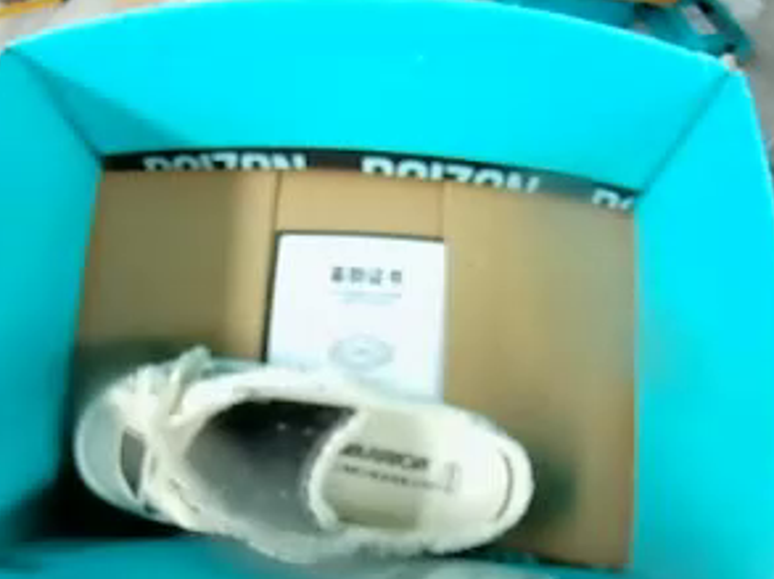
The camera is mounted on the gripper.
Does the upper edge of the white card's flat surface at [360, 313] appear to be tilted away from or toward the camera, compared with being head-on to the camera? Away from the camera
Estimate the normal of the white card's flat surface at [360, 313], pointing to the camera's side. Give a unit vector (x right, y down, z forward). x=0.01, y=-0.28, z=-0.96
